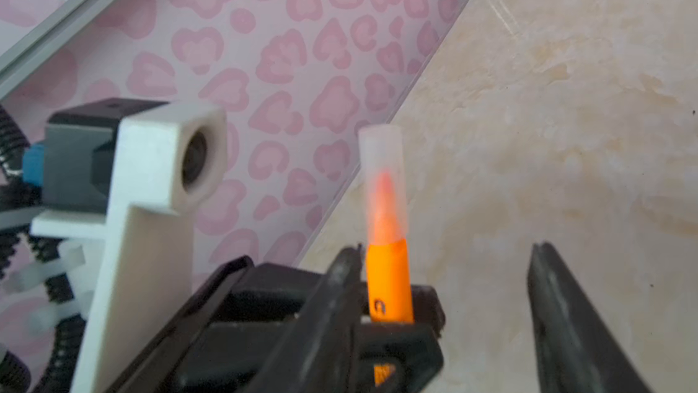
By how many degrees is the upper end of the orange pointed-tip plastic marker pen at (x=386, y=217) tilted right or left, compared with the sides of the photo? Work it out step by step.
Ends: upper (x=381, y=124); lower (x=392, y=326)
Result: left by 3°

